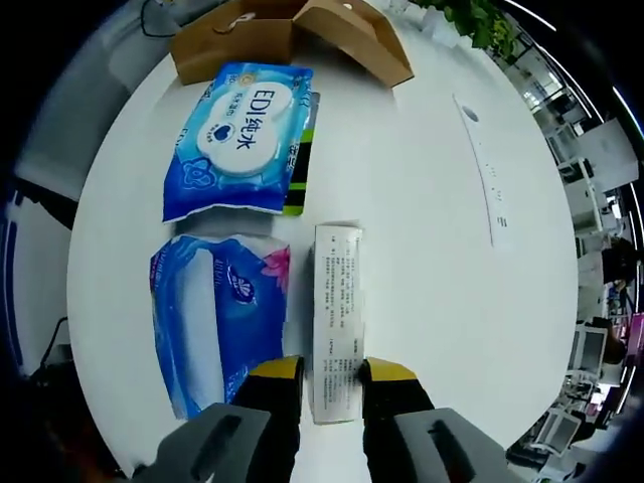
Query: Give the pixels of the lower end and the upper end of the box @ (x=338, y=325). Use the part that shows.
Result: (x=336, y=423) and (x=339, y=225)
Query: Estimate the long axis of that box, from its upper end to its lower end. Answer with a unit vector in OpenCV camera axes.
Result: (-0.03, 0.94, -0.34)
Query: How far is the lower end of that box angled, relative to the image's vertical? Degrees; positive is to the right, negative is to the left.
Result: -1
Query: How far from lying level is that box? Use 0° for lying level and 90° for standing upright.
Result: 8°
